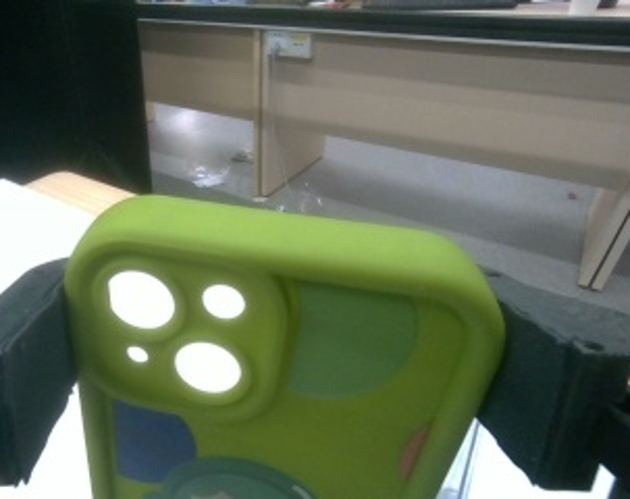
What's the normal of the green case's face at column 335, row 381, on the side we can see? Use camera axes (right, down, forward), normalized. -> x=0.06, y=0.38, z=-0.92
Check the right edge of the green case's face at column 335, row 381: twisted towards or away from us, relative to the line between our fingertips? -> Towards
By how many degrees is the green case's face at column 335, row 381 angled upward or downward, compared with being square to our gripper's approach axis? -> 5° down
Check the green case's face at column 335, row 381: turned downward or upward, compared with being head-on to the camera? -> Down
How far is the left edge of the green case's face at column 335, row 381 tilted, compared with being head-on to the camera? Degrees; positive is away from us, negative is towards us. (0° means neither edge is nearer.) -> -5
